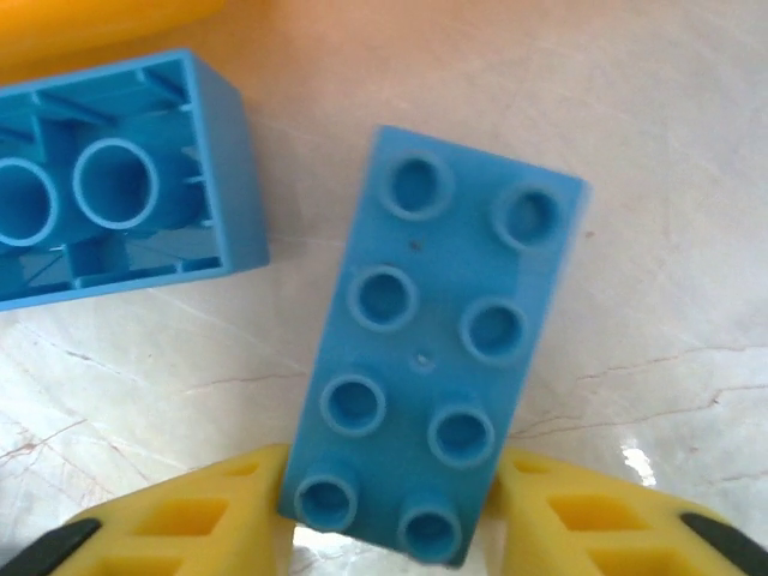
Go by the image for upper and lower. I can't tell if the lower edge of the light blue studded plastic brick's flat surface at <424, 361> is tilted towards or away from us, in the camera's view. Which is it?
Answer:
away
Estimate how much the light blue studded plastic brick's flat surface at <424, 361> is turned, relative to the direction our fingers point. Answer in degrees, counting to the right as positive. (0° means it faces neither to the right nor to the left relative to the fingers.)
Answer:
-5
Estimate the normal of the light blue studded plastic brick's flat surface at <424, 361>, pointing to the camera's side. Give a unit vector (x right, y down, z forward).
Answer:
(-0.08, 0.17, -0.98)
